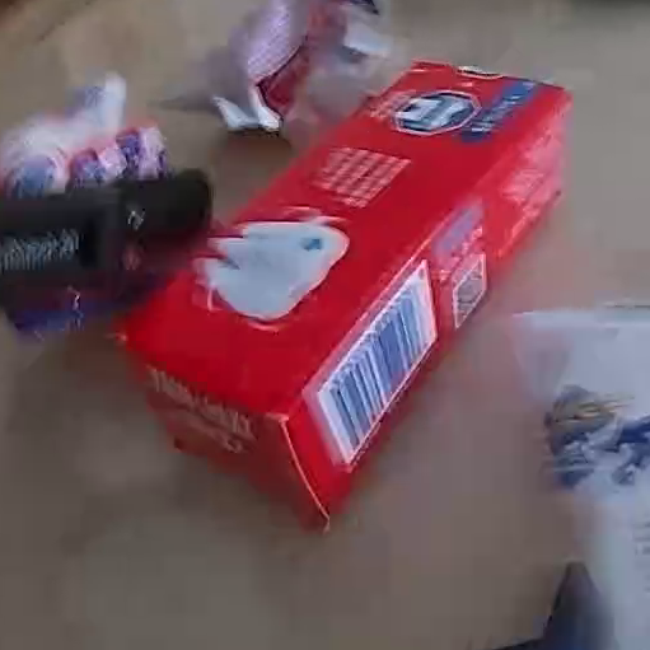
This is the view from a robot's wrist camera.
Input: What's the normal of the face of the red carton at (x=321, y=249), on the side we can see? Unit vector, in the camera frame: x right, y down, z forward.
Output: [-0.26, -0.67, -0.69]
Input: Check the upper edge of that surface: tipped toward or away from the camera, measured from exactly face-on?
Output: Away from the camera
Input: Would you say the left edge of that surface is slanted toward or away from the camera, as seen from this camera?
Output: Away from the camera
